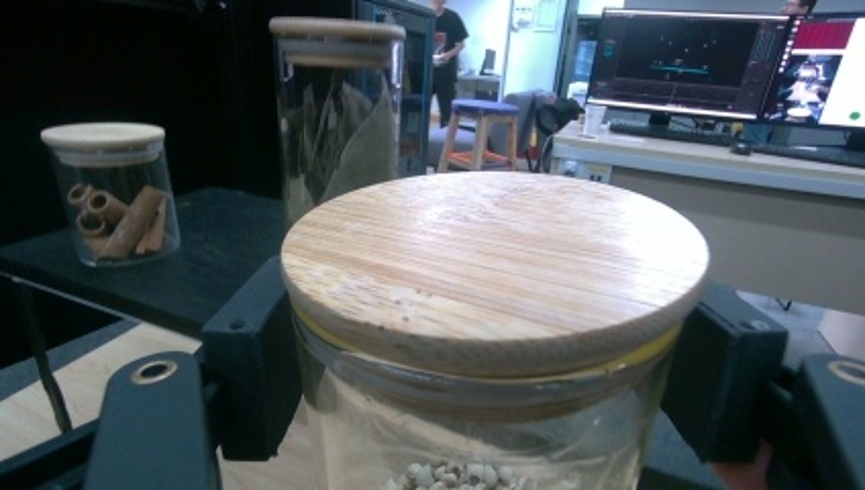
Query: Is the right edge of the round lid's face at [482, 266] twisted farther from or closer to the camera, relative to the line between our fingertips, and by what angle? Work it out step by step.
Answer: Normal (right, down, forward): [-0.02, -0.89, -0.45]
Line between the fingertips: [1.00, 0.01, 0.01]
Result: closer to the camera by 2 degrees
